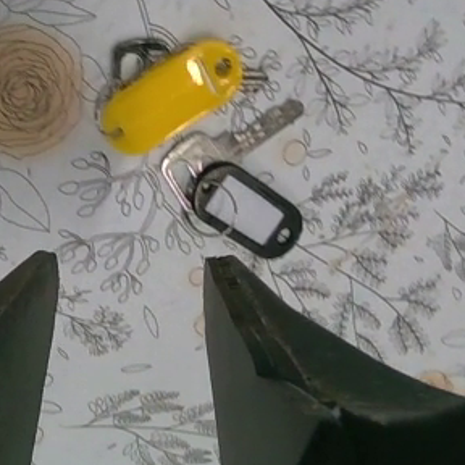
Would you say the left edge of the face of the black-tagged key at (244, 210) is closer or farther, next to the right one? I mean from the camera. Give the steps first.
Normal (right, down, forward): x=0.44, y=0.40, z=-0.81
Result: Closer.
